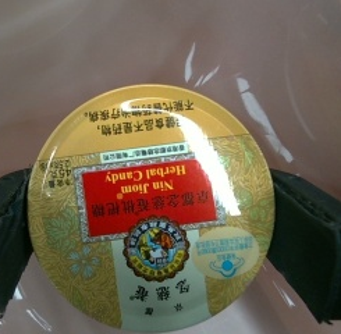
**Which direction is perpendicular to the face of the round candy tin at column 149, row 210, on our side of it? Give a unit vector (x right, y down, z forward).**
x=0.19, y=-0.01, z=-0.98

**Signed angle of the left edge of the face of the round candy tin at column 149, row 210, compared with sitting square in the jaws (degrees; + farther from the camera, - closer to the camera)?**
-1

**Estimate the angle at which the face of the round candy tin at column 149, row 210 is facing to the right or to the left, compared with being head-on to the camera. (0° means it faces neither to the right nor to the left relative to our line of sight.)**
to the right by 7 degrees

